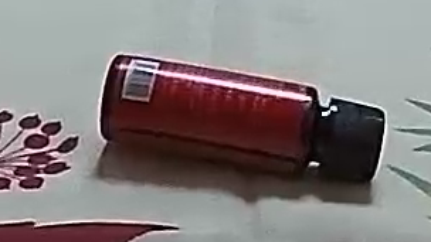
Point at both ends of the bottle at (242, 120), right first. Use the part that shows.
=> (380, 150) and (102, 94)
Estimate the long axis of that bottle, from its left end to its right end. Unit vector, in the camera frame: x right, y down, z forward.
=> (0.98, 0.19, -0.05)
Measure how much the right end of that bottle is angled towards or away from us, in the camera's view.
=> 1 degree towards
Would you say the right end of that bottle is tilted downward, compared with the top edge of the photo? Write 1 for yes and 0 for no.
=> 1
